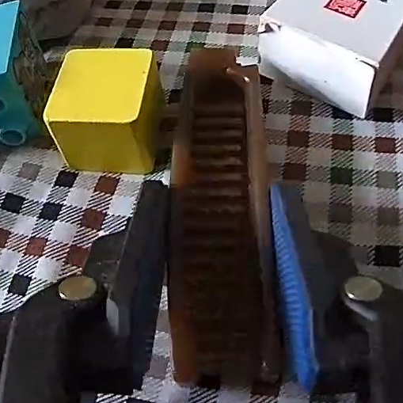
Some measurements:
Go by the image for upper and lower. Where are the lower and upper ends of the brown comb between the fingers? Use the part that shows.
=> column 226, row 384 and column 216, row 48
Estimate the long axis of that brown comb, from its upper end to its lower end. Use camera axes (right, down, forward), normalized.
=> x=0.01, y=0.92, z=-0.40
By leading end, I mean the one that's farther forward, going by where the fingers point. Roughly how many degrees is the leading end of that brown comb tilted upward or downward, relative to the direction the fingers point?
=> up by 36 degrees
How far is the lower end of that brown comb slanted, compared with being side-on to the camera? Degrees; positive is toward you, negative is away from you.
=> 25
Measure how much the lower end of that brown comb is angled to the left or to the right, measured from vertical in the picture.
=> right by 2 degrees
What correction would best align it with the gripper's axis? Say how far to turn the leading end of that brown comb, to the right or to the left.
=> turn it right by 1 degree
